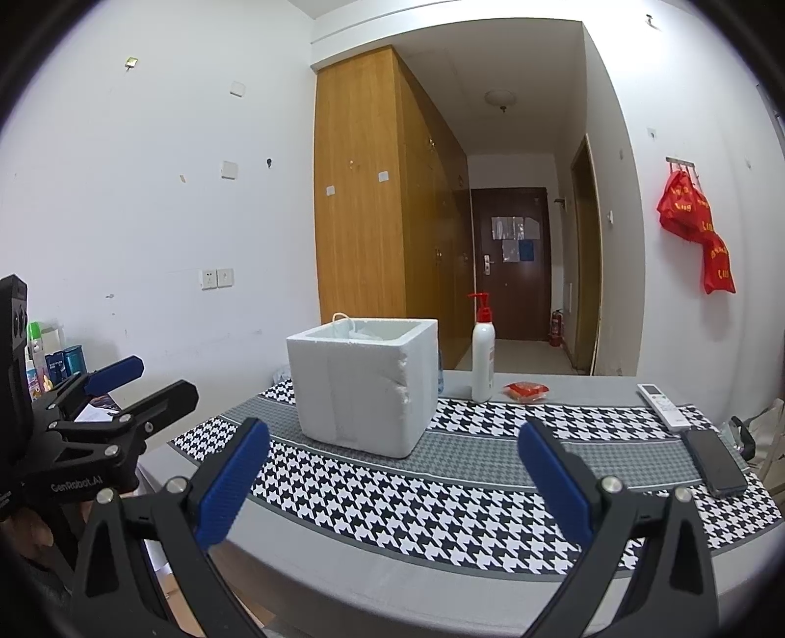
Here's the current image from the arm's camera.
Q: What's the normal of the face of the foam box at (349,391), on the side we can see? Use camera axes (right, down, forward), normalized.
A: (-0.36, 0.17, -0.92)
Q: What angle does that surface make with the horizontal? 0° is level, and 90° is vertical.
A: 90°
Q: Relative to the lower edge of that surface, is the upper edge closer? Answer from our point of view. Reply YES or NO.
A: YES
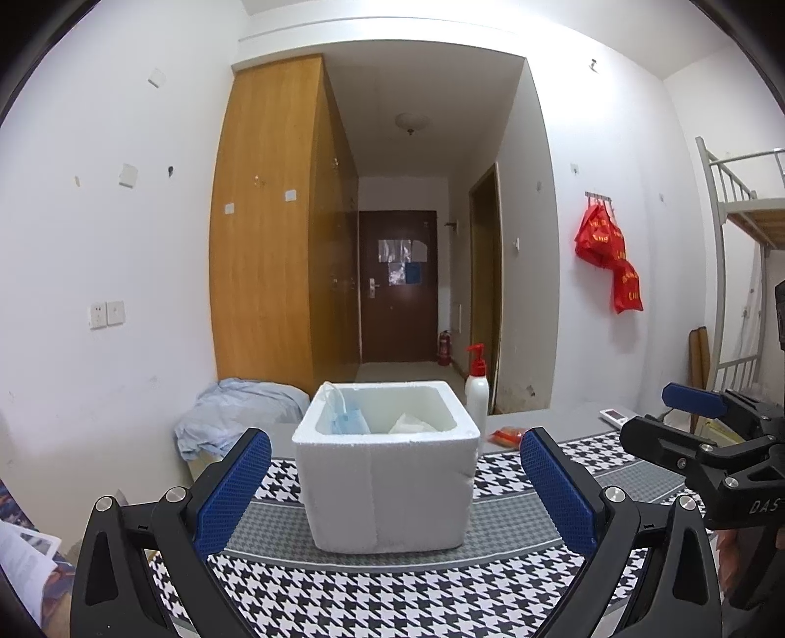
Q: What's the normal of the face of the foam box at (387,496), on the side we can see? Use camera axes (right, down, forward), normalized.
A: (0.06, 0.11, -0.99)
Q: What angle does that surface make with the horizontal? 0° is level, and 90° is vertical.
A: 90°
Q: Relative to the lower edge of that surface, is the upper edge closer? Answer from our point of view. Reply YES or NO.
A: YES
